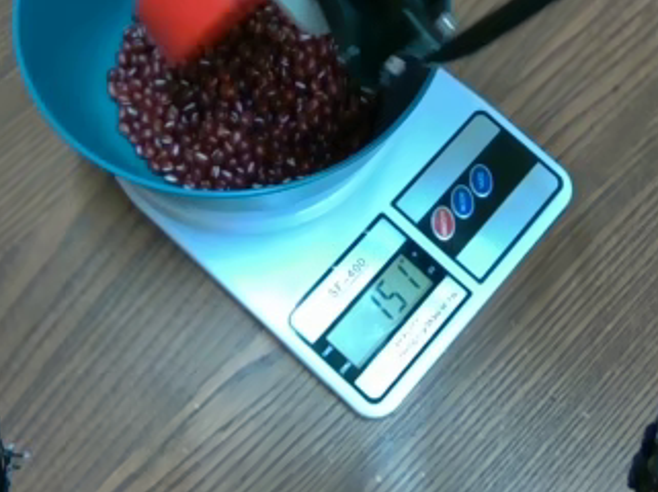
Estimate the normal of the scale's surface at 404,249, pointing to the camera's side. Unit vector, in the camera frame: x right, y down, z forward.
(0.06, -0.20, -0.98)
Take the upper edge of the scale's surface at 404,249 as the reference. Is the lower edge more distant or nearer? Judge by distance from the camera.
Nearer
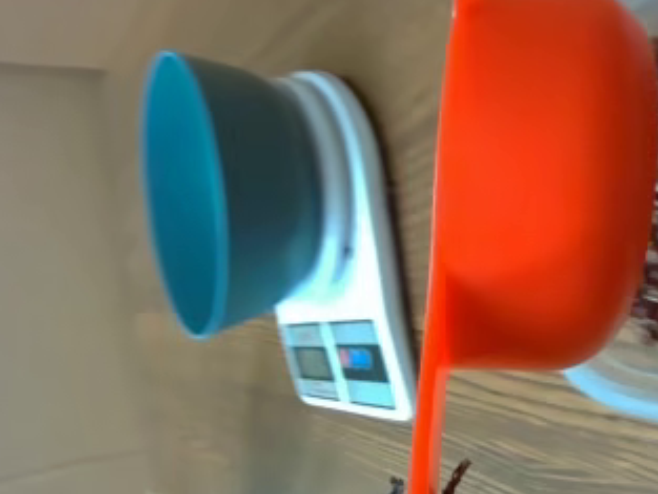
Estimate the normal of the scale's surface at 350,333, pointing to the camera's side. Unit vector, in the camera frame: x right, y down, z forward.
(-0.87, 0.18, -0.45)
